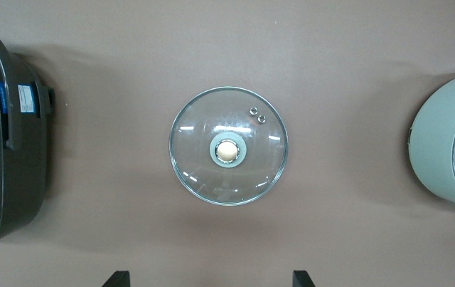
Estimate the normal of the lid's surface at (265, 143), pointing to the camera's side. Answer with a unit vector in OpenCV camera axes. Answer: (-0.03, 0.09, -0.99)
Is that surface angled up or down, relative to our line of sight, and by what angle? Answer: 5 degrees down
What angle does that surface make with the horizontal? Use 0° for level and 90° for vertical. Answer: 0 degrees
